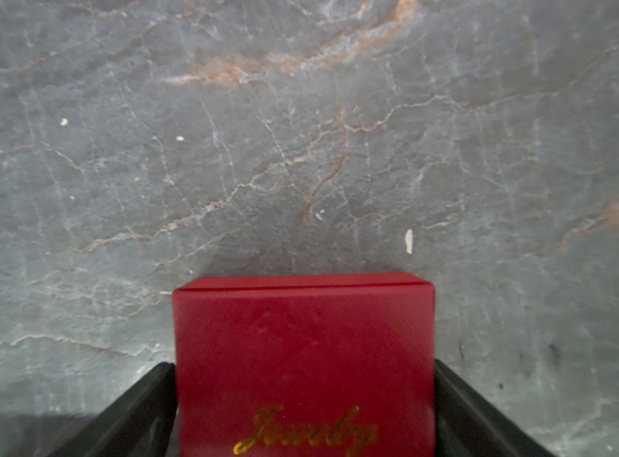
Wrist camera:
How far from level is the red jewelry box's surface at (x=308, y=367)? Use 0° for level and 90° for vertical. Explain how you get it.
Normal (right, down, forward): [0.04, 0.00, -1.00]
Up: [0.03, 0.01, -1.00]
Result: 1°
